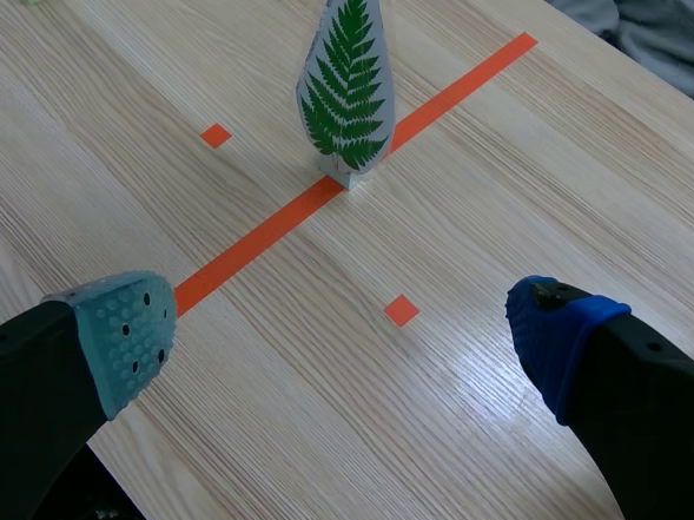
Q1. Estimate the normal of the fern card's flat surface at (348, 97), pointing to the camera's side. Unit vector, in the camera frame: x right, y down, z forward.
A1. x=-0.57, y=0.54, z=-0.62

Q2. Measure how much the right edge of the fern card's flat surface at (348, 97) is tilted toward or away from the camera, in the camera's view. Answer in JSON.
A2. {"direction": "toward", "degrees": 37}

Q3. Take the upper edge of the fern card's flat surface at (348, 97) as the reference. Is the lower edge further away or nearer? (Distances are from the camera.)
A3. further away

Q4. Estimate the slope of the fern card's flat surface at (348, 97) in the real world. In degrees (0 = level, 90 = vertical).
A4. 73°

